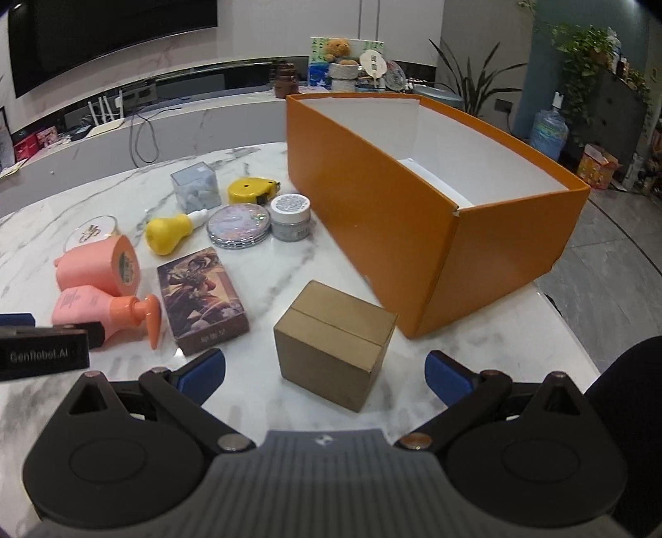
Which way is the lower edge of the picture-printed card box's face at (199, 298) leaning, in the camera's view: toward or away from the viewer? toward
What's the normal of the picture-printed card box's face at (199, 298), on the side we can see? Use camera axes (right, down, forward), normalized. x=0.04, y=-0.73, z=-0.68
